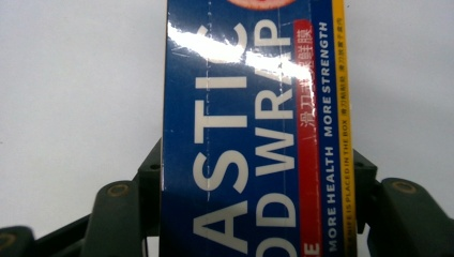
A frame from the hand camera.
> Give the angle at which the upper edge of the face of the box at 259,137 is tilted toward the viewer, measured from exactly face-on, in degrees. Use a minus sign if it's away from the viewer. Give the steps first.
Normal (right, down, forward): [-0.09, -0.09, -0.99]
Result: -3
